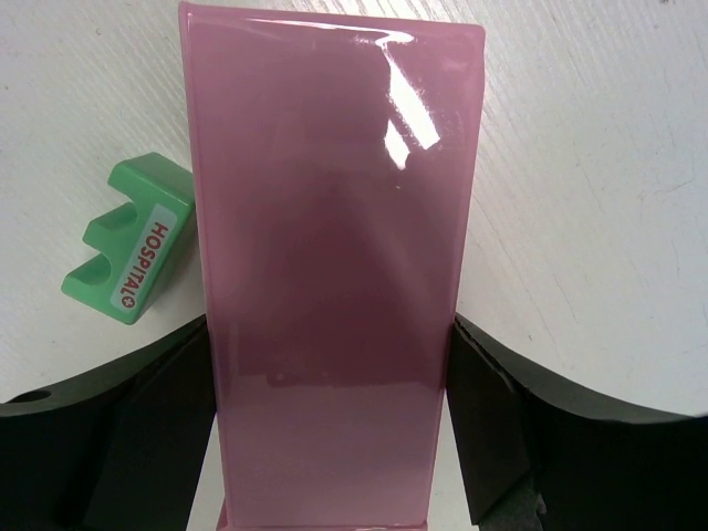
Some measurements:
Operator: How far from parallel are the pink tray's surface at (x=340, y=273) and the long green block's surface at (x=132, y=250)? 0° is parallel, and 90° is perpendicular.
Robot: 3 degrees
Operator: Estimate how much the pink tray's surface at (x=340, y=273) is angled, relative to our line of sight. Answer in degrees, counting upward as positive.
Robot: -21
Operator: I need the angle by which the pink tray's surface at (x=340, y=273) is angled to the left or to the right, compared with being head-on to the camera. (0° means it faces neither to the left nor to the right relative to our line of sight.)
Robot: Right by 2 degrees
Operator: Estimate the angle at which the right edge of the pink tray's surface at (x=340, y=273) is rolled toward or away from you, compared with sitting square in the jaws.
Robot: Away by 4 degrees
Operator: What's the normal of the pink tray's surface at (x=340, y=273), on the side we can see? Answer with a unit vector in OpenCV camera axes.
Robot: (0.07, 0.35, -0.94)
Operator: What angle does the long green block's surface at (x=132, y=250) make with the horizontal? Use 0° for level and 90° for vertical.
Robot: 1 degree
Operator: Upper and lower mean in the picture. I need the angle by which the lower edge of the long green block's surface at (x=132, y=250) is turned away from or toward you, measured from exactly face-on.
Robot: Away by 21 degrees
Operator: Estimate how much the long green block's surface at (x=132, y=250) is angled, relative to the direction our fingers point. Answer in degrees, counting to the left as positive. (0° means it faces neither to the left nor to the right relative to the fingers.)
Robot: -1
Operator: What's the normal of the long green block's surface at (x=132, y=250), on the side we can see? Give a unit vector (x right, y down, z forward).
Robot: (0.01, 0.35, -0.94)
